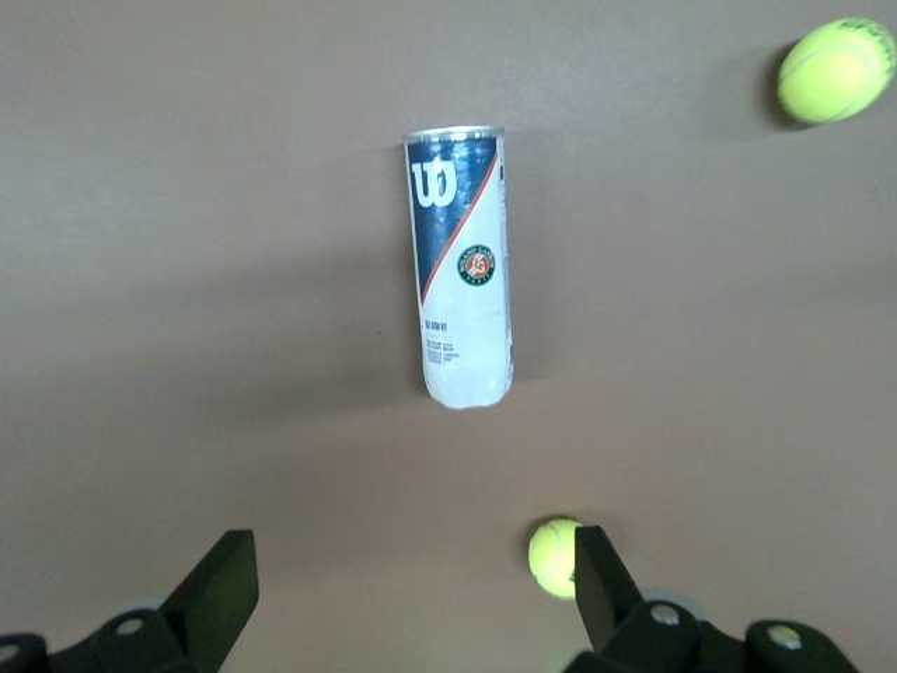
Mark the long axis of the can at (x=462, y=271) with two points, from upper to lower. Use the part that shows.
(x=453, y=126) and (x=471, y=408)
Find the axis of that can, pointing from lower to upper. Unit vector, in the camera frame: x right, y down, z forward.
[-0.07, -0.94, -0.33]
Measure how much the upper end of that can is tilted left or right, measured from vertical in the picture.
4° left.
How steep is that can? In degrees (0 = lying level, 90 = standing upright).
2°.
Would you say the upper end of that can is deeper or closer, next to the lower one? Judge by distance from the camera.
Closer.
